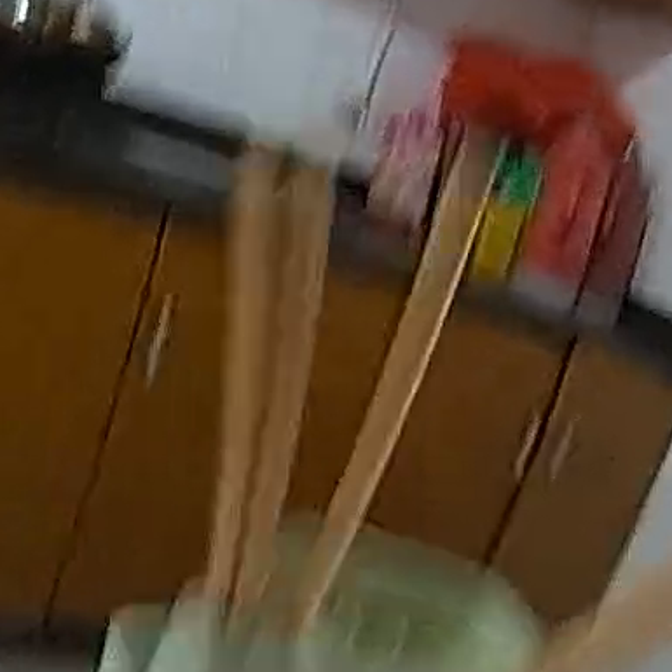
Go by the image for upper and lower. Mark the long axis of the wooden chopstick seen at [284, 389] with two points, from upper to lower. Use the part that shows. [310, 165] and [243, 613]
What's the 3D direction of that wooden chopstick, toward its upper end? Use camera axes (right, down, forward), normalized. [0.16, -0.77, -0.62]
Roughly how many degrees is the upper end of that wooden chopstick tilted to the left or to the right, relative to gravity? left by 10°
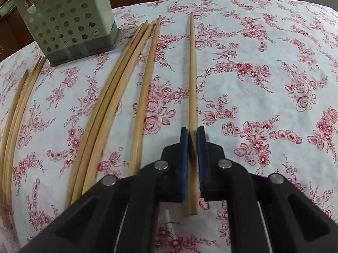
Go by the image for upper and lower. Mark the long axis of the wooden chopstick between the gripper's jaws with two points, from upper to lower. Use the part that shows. [192, 13] and [193, 214]
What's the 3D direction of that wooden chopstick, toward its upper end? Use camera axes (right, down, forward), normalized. [0.07, -0.89, 0.44]
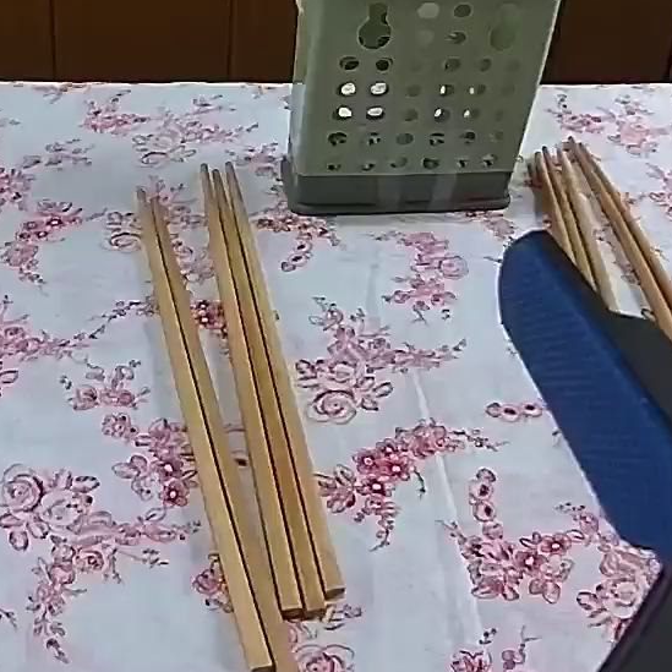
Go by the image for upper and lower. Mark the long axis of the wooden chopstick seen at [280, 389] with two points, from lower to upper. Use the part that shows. [331, 609] and [228, 165]
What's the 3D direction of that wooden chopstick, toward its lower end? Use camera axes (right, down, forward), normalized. [0.24, 0.69, -0.68]
